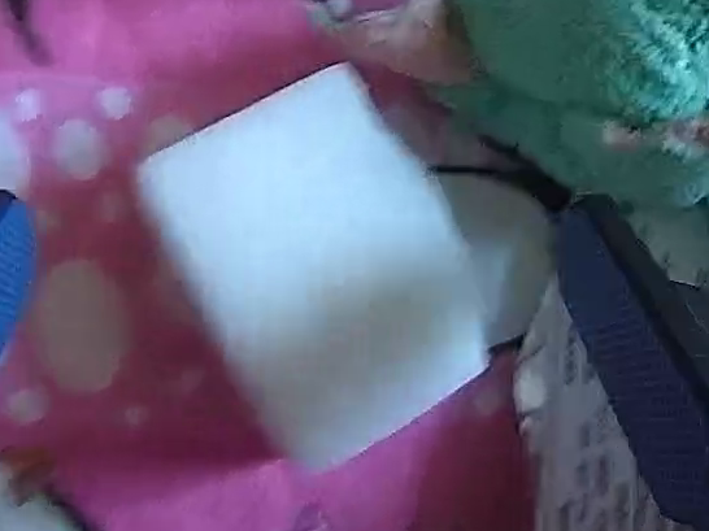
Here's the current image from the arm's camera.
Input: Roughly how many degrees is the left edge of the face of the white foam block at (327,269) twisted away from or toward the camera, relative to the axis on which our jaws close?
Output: Toward the camera by 11 deg
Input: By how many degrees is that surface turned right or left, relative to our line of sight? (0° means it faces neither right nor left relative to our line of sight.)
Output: Right by 14 deg
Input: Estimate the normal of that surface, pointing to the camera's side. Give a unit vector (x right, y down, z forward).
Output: x=0.27, y=-0.12, z=-0.95
